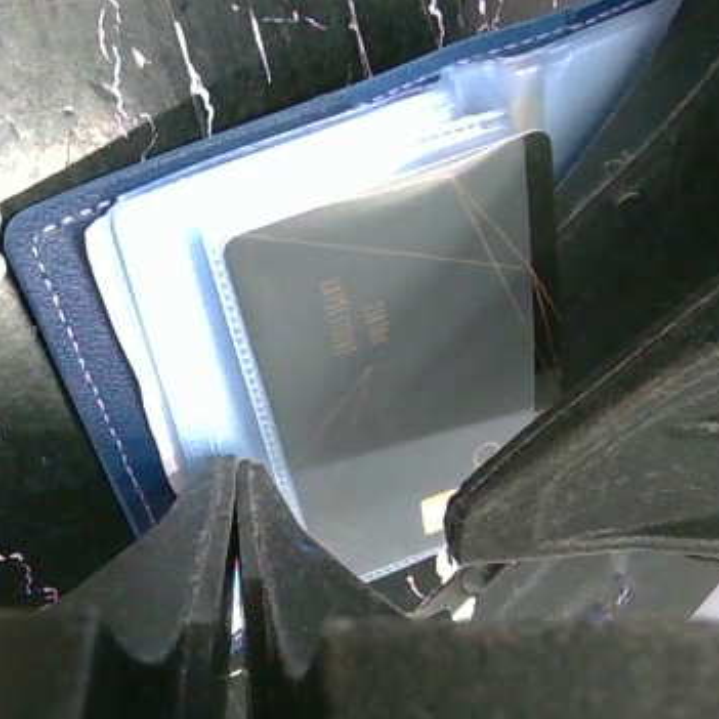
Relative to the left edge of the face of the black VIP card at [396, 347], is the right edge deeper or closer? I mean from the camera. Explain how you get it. Normal (right, down, forward): [0.30, 0.48, -0.82]
Result: deeper
